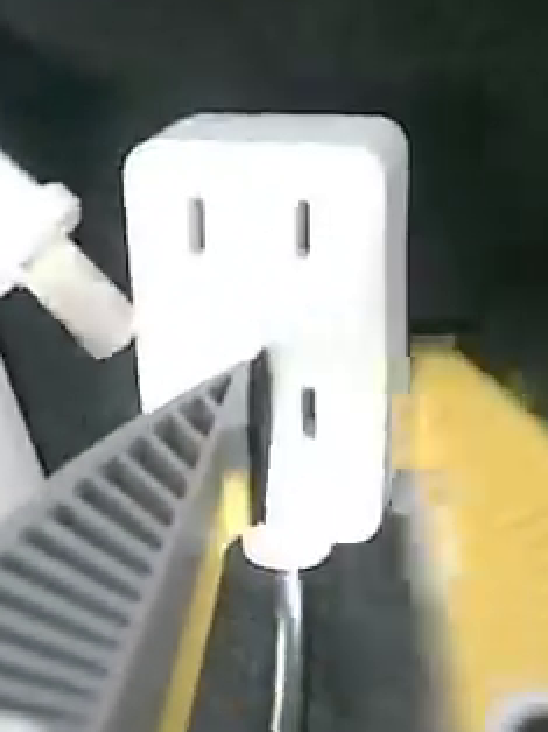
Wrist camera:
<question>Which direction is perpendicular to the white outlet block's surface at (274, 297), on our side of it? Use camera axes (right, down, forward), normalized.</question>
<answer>x=-0.24, y=0.42, z=-0.88</answer>
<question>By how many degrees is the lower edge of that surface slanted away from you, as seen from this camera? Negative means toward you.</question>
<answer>22</answer>
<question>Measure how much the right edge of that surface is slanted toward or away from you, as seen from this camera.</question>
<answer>15 degrees toward</answer>
